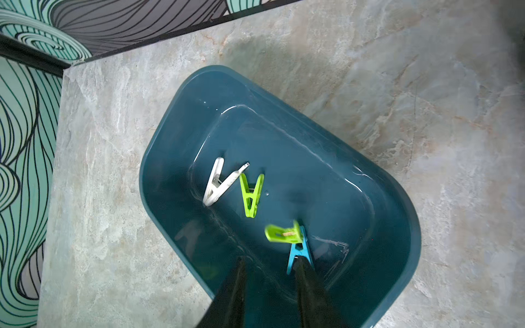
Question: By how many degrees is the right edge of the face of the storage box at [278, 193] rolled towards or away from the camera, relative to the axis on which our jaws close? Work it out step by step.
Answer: Normal (right, down, forward): x=-0.35, y=-0.04, z=-0.94
Line between the fingertips: x=1.00, y=0.01, z=-0.02
Result: towards the camera by 19°

